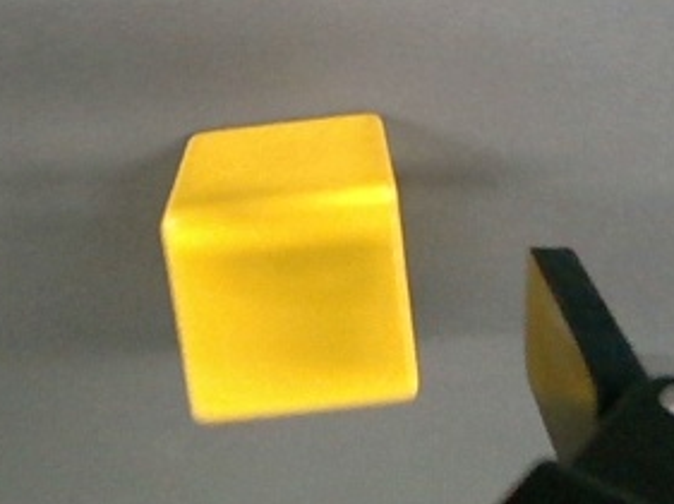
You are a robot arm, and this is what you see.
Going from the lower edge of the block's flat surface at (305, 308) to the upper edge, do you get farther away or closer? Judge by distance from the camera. Closer
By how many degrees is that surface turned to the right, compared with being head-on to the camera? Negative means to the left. 1
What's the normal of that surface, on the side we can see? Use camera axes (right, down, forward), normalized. x=0.04, y=0.43, z=-0.90
